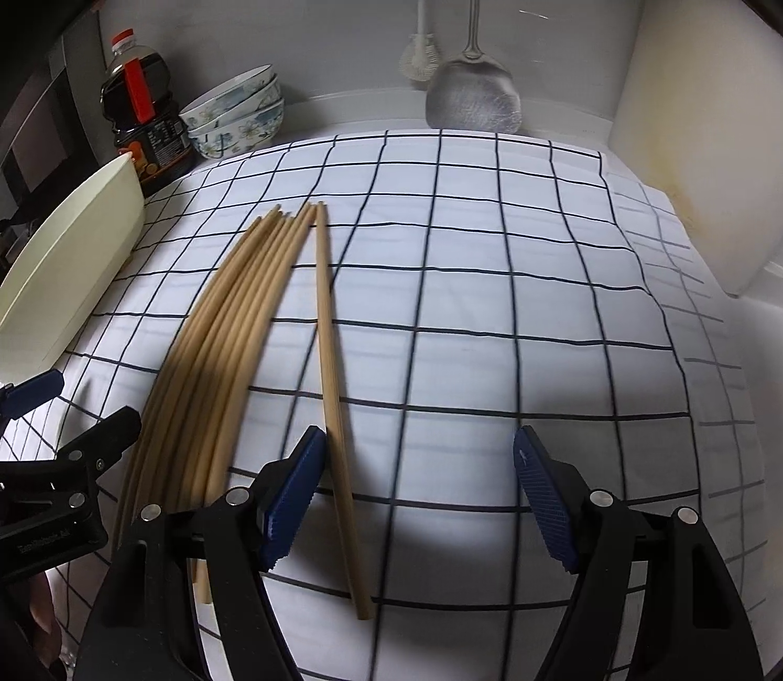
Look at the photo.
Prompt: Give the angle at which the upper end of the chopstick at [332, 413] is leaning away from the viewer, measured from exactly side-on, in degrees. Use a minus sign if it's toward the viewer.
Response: 37

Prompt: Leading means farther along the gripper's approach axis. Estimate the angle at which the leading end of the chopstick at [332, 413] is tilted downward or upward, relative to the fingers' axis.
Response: 44 degrees upward

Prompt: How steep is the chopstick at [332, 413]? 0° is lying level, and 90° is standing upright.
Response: 1 degree

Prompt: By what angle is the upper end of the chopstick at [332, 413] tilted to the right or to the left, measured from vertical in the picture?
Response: 6 degrees to the left

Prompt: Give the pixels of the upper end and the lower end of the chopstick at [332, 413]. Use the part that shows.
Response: [324, 202] and [367, 619]

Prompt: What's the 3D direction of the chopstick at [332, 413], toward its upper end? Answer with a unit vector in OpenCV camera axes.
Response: (-0.16, -0.81, 0.57)

